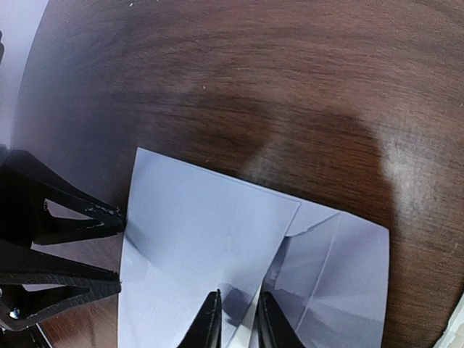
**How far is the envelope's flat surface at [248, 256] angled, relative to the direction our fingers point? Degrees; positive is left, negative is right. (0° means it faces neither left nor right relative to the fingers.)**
30

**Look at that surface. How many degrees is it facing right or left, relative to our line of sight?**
left by 26°

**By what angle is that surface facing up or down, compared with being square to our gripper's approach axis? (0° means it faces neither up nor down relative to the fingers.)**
up by 27°

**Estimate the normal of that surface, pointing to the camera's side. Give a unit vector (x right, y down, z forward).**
[-0.49, -0.04, -0.87]

